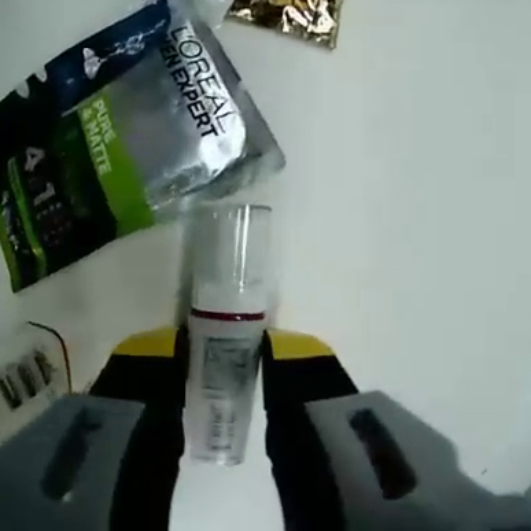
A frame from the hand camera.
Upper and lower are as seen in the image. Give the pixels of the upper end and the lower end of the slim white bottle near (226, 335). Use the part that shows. (239, 202) and (211, 464)
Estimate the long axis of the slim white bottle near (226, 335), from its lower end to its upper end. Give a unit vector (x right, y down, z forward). (0.10, -0.99, -0.12)
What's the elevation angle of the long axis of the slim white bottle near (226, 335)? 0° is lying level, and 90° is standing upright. 0 degrees
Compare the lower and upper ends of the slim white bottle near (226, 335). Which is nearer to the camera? the upper end
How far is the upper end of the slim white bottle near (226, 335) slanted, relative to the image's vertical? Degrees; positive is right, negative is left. 6
